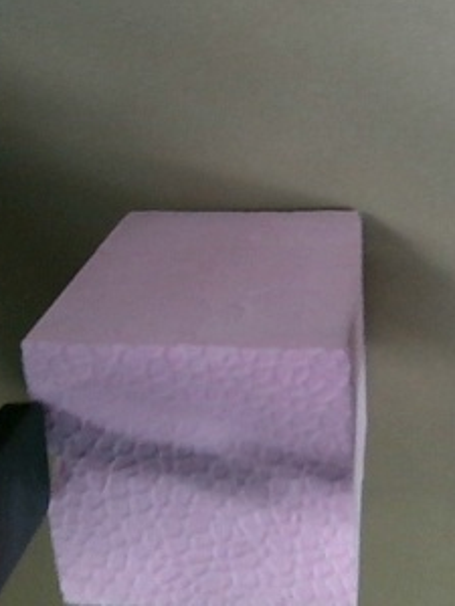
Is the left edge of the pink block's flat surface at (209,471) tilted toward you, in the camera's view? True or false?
false
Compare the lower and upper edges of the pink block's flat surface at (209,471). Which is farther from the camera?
lower
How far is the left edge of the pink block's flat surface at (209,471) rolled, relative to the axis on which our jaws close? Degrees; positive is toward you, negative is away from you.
-7
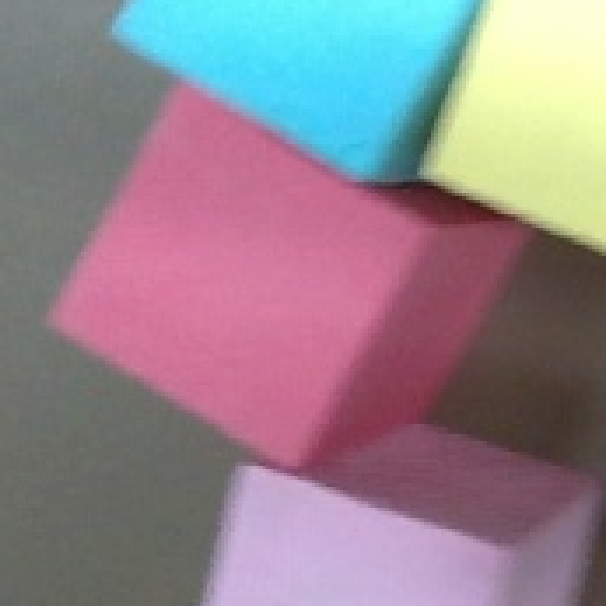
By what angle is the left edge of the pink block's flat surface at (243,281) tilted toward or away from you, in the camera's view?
away by 32 degrees
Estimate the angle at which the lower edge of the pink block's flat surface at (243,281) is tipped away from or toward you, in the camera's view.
away by 6 degrees
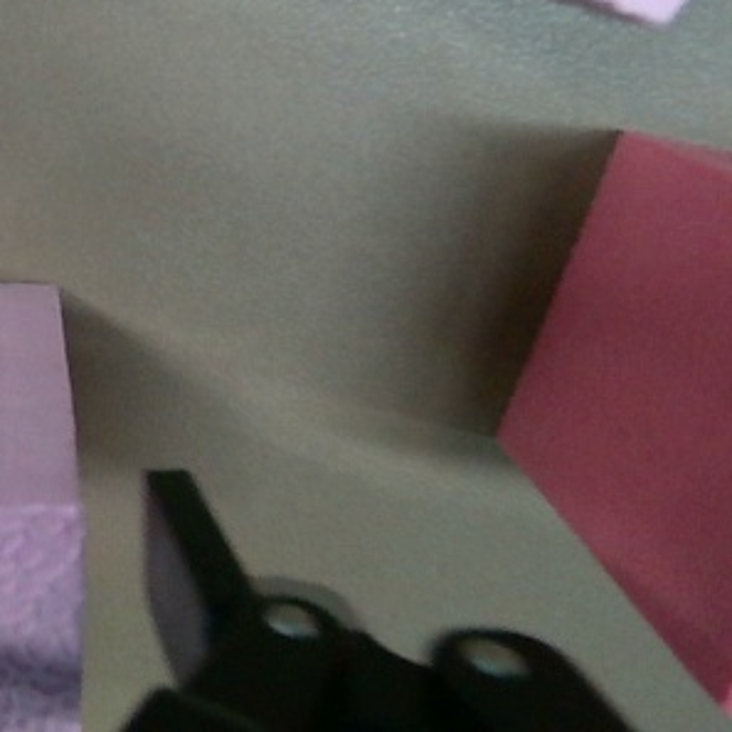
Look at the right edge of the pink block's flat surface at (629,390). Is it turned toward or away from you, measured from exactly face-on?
toward
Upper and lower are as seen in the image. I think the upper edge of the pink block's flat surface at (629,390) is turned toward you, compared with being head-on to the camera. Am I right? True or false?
false
